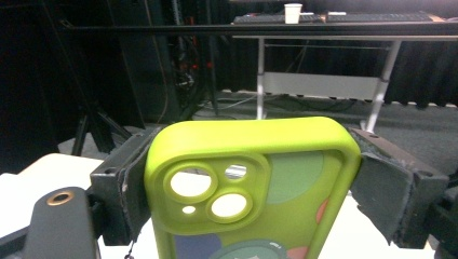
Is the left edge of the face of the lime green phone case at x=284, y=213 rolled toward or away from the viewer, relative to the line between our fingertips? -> toward the viewer
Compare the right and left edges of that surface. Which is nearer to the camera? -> the left edge
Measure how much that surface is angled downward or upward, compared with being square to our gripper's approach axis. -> 11 degrees downward
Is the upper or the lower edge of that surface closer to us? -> the upper edge
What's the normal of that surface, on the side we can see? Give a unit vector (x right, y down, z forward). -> (0.15, 0.47, -0.87)
